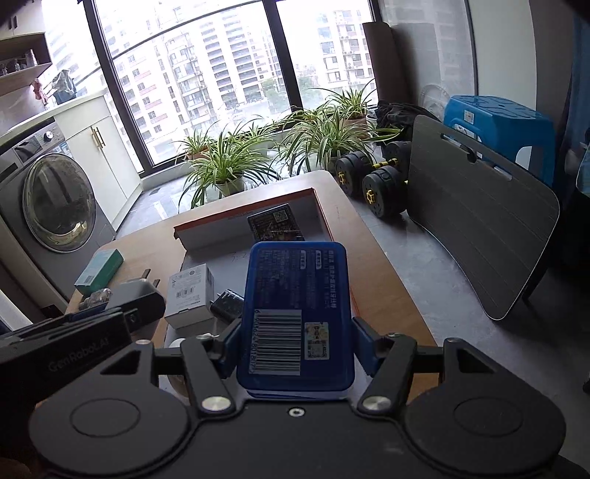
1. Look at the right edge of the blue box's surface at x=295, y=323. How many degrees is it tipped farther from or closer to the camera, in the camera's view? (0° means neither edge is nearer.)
Closer by 4°
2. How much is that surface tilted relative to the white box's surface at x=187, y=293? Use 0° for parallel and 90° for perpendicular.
16°
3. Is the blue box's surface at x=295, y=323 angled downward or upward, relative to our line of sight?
Up
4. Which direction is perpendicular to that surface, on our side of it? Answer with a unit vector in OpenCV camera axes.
x=-0.06, y=-0.62, z=-0.78
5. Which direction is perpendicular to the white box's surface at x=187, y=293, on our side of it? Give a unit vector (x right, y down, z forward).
x=-0.24, y=-0.75, z=-0.61
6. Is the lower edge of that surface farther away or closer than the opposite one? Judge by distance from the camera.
Closer
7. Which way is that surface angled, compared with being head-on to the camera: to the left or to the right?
Left
